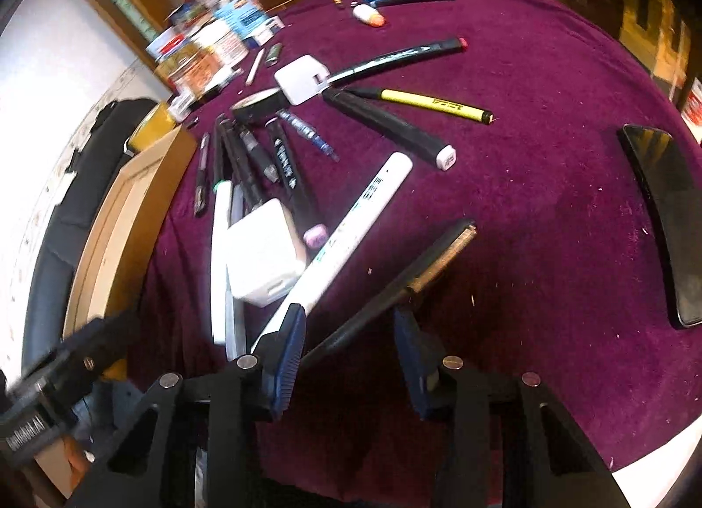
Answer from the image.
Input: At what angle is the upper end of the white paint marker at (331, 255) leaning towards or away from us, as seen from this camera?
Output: Away by 5 deg
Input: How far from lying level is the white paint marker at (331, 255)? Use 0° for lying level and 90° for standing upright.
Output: 0 deg
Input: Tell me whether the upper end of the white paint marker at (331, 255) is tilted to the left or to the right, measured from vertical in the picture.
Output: Right
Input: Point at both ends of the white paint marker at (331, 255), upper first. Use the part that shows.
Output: (408, 157) and (254, 353)
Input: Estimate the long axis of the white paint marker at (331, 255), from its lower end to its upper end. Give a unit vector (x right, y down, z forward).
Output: x=0.61, y=-0.78, z=0.12
